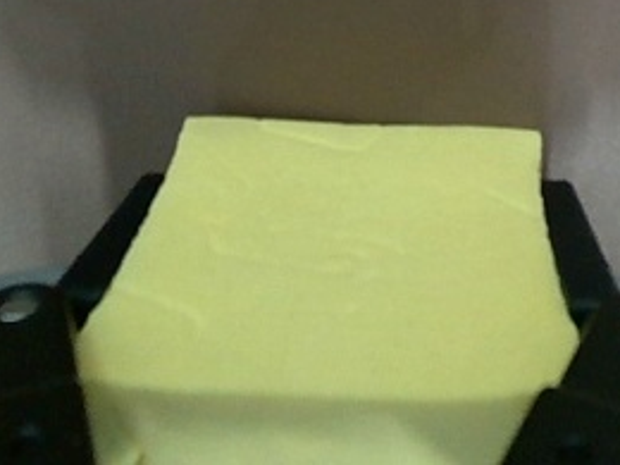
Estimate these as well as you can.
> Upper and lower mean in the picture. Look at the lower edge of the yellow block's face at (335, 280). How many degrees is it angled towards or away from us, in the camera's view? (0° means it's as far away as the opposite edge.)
Towards by 48°
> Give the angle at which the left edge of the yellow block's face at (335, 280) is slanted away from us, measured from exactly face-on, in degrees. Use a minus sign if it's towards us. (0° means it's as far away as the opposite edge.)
1
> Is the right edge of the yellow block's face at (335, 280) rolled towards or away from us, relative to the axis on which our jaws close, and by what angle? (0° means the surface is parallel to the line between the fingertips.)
Away by 3°
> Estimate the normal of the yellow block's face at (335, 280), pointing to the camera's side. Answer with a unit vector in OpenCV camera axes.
x=-0.02, y=-0.77, z=-0.63
